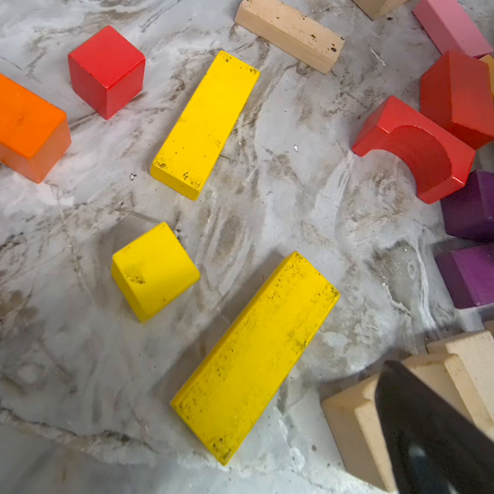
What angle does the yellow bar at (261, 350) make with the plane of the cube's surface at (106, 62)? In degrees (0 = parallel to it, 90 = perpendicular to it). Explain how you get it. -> Ends: upper (322, 273); lower (195, 435)
Axis, lower to upper (right, down, forward): x=0.65, y=-0.64, z=0.42
Other normal: x=0.30, y=-0.23, z=-0.93
Result: 3°
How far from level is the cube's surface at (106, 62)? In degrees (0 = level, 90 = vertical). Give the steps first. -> Normal (right, down, forward): x=0.30, y=-0.23, z=-0.93
Up: x=0.32, y=-0.26, z=-0.91
Result: 2°
